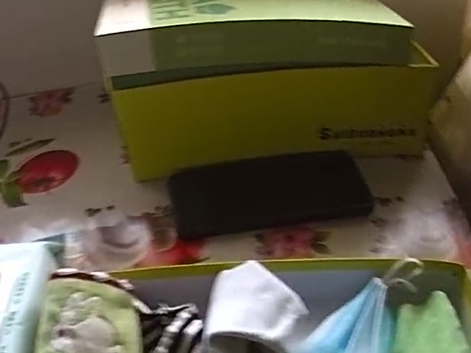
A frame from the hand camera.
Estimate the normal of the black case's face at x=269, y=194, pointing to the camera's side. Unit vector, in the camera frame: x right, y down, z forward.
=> [-0.07, -0.75, -0.66]
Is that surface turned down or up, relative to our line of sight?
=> Up.
